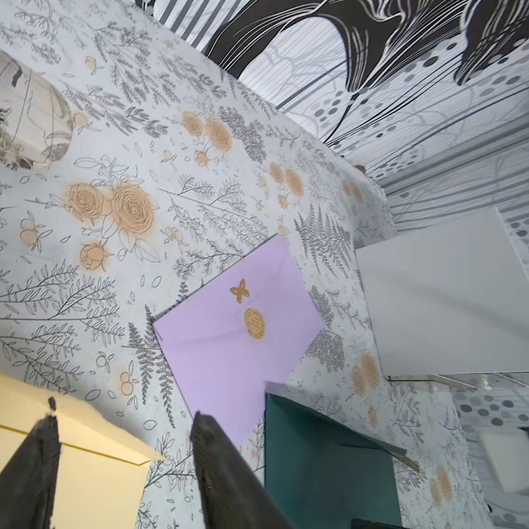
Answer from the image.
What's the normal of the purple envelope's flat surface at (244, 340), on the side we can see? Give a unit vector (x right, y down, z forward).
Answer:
(0.82, -0.27, -0.50)
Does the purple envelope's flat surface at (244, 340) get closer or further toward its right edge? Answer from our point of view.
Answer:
Further.
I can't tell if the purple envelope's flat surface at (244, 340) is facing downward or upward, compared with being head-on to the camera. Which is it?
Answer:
Upward.
